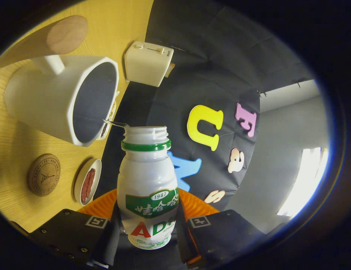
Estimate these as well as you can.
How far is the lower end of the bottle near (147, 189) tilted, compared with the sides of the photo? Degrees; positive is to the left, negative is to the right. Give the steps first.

Ends: lower (152, 249); upper (143, 125)
Result: -4

